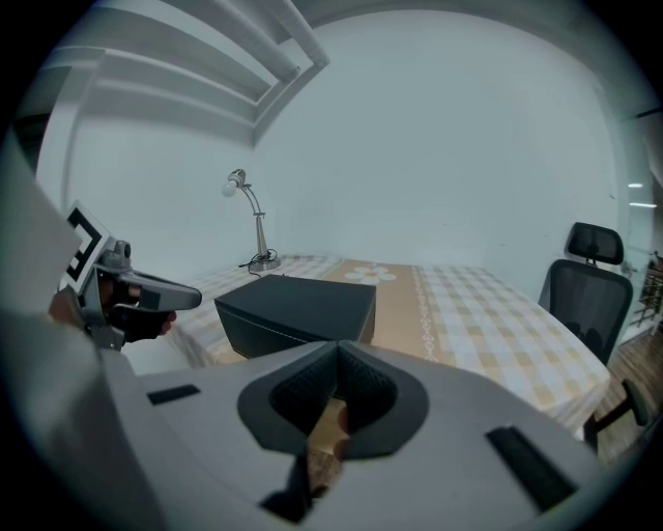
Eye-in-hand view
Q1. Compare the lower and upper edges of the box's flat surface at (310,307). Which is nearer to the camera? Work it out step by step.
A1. Normal (right, down, forward): x=-0.04, y=-0.96, z=-0.28
Result: Lower.

